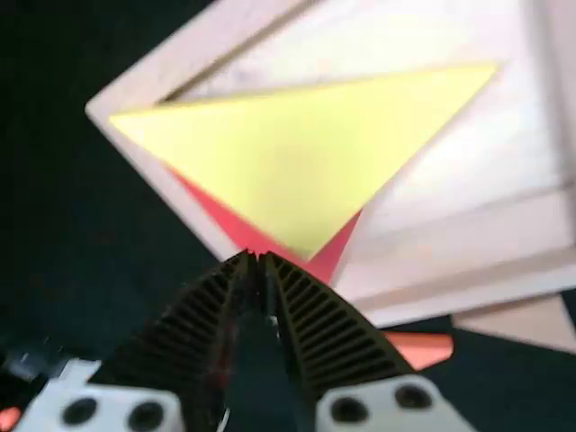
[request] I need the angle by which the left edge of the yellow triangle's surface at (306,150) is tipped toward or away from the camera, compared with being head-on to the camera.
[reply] 5 degrees away from the camera
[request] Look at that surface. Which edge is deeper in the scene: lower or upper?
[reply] the lower edge
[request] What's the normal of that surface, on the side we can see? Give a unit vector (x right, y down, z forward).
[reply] x=-0.12, y=0.62, z=-0.78
